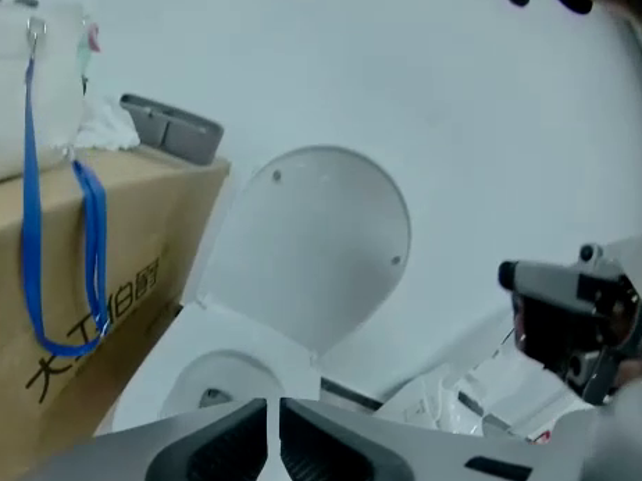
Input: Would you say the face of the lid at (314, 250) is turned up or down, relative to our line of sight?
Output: down
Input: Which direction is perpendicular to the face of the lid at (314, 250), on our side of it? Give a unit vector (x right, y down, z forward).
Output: (0.11, 0.22, -0.97)
